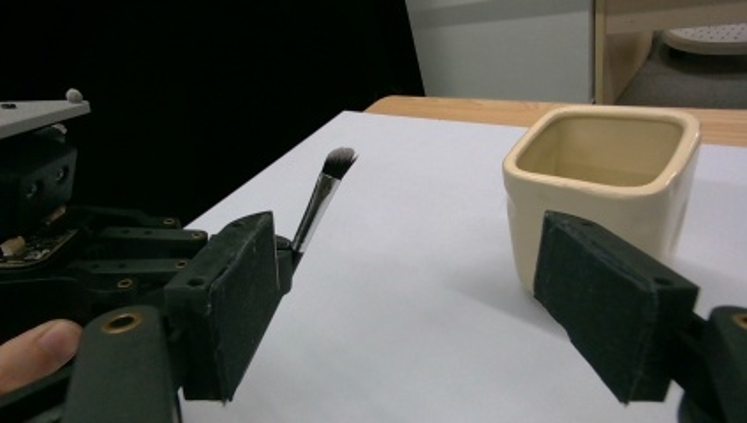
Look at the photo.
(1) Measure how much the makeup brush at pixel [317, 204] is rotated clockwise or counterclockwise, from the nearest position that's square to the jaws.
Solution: 26° clockwise
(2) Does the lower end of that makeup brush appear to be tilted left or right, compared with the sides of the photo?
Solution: left
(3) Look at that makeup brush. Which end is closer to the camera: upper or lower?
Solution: upper
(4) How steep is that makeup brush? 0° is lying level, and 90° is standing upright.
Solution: 43°
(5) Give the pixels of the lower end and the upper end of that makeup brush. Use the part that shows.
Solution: [289, 264] and [345, 146]
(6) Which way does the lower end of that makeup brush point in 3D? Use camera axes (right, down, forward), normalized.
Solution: (-0.45, 0.83, 0.32)
